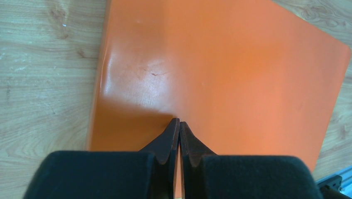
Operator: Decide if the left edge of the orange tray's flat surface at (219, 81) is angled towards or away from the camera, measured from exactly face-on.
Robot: towards
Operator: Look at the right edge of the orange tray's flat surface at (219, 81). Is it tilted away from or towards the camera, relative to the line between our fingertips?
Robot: away
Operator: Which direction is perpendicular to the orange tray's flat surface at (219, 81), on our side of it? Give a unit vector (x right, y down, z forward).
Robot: [0.42, 0.15, -0.90]
